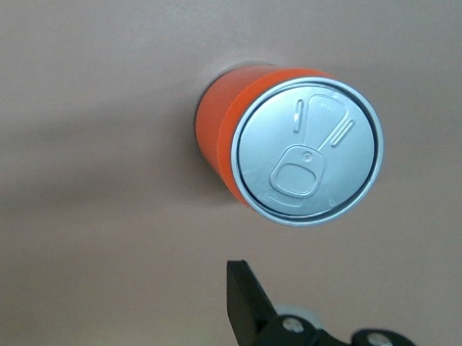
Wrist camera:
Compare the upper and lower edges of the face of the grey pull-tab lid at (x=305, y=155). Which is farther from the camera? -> Lower.
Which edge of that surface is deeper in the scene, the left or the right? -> Right.
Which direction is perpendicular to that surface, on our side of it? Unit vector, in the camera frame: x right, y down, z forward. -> [0.20, 0.28, -0.94]
